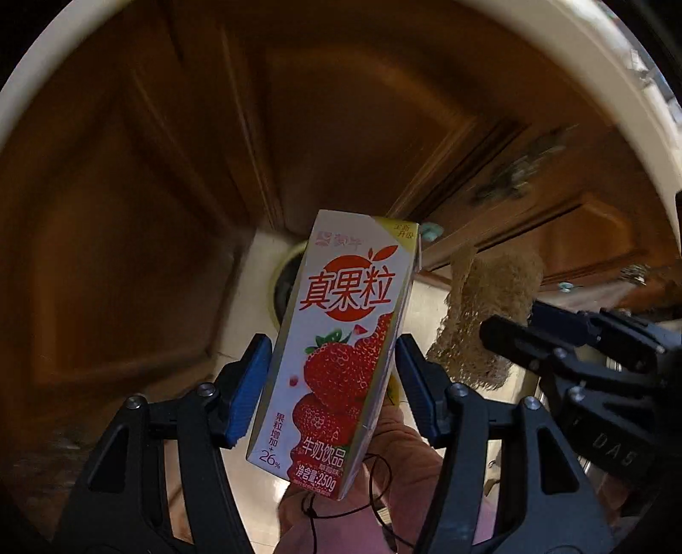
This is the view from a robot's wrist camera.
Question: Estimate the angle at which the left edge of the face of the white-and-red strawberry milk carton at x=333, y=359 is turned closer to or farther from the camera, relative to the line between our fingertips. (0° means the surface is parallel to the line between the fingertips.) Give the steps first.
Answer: Normal (right, down, forward): x=-0.17, y=-0.29, z=-0.94
Line between the fingertips: x=1.00, y=0.01, z=0.03
Result: Farther by 12°

